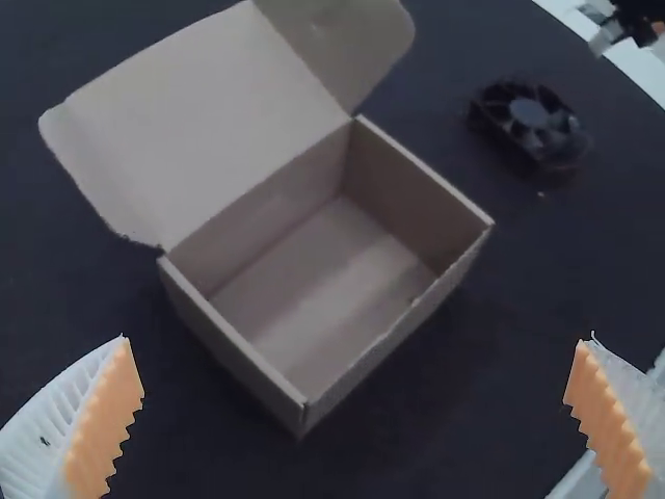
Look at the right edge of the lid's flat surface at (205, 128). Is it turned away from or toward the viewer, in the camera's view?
away
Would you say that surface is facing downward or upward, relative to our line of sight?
up
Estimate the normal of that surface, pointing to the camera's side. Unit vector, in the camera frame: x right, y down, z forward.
[0.38, -0.24, -0.89]
